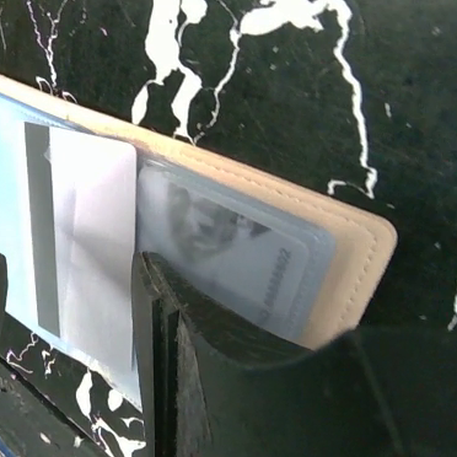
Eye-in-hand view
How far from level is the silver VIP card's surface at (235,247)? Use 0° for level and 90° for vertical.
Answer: 5°.
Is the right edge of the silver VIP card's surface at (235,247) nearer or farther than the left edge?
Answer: Nearer.
